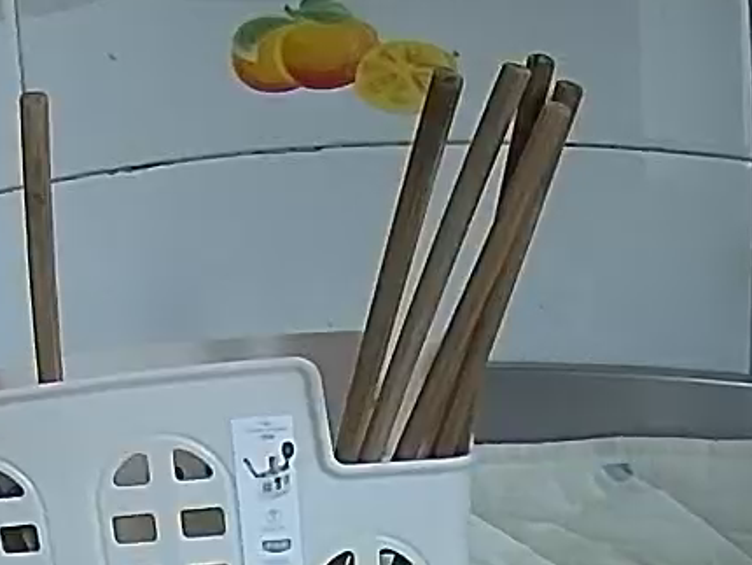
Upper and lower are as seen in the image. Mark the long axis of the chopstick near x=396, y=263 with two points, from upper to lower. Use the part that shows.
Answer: x=448, y=70 and x=345, y=460
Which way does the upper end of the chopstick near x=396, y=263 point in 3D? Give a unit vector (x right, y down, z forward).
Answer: (0.18, -0.78, -0.59)
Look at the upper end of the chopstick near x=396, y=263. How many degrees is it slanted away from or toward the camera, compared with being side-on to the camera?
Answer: Toward the camera by 37 deg
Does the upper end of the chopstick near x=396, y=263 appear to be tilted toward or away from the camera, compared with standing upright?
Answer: Toward the camera
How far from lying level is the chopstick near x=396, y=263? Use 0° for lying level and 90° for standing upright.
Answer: 54 deg
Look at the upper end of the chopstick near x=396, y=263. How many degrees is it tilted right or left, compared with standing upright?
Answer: Right by 16 deg
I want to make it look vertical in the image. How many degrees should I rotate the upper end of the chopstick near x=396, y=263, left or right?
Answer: Turn it left by 15 deg
